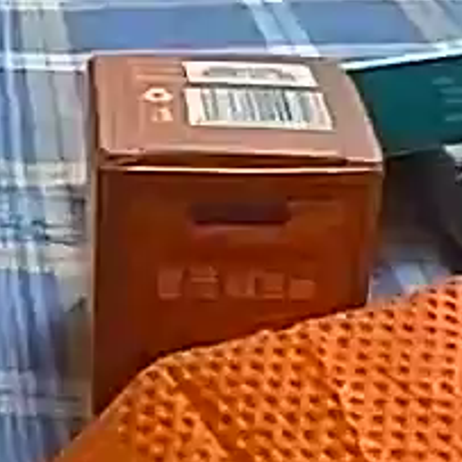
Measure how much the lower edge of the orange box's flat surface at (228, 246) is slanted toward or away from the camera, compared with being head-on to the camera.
29 degrees away from the camera

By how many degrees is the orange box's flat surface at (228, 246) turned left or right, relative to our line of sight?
6 degrees right

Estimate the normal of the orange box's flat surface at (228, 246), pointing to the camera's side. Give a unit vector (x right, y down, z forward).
(0.09, 0.48, -0.87)

